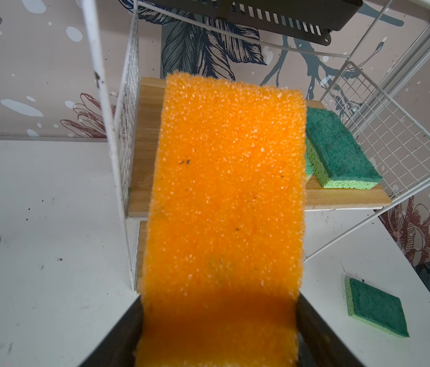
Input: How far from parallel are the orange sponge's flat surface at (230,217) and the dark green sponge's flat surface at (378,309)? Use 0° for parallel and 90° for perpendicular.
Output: 30 deg
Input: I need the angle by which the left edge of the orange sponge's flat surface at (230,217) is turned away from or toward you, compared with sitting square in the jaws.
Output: 6 deg toward
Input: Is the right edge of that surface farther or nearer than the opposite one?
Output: farther
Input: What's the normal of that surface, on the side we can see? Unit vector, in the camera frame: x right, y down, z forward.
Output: x=0.09, y=-0.13, z=-0.99
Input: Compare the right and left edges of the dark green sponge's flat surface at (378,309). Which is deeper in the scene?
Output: right
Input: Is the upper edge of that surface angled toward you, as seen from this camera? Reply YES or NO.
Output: NO
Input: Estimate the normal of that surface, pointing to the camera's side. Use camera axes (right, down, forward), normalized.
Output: x=0.24, y=-0.58, z=-0.78
